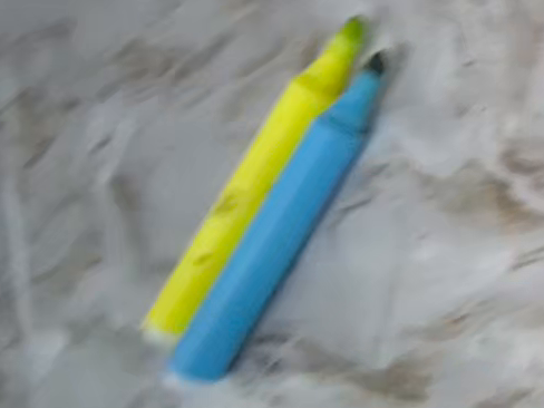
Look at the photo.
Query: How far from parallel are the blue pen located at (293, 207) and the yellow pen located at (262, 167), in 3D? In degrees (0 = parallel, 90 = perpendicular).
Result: 2°
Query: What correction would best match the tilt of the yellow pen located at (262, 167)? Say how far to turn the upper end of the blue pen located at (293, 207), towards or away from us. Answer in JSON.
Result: {"turn": "away", "degrees": 1}
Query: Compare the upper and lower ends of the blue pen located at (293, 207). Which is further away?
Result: Lower
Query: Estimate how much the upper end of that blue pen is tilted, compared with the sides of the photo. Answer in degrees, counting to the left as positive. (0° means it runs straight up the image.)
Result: -31
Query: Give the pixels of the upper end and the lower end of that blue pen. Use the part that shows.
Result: (384, 56) and (190, 380)
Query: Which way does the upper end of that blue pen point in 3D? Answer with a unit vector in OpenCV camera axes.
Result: [0.41, -0.83, -0.37]
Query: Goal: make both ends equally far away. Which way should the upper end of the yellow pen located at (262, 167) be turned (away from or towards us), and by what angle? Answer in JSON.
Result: {"turn": "away", "degrees": 20}
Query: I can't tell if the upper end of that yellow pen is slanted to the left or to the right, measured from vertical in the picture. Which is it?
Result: Right
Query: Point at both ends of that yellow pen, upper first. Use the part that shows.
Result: (358, 18) and (152, 337)
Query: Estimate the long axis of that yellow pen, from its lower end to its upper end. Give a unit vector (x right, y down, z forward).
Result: [0.44, -0.82, -0.36]
